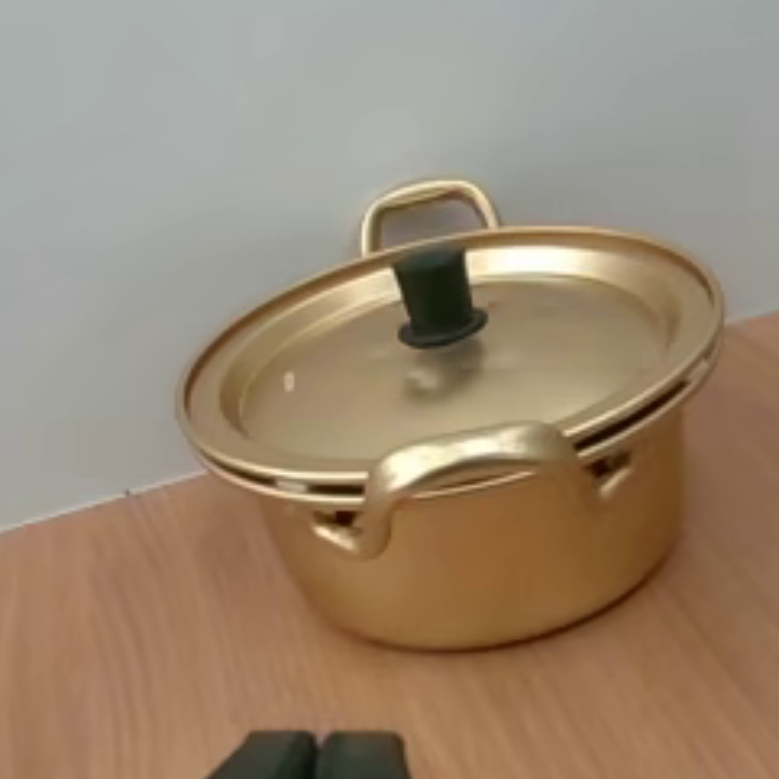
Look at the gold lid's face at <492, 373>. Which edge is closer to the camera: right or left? The right edge.
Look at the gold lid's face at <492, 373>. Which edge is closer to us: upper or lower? The lower edge.
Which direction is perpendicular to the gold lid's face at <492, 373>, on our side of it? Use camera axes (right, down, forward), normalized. (-0.21, -0.88, -0.42)
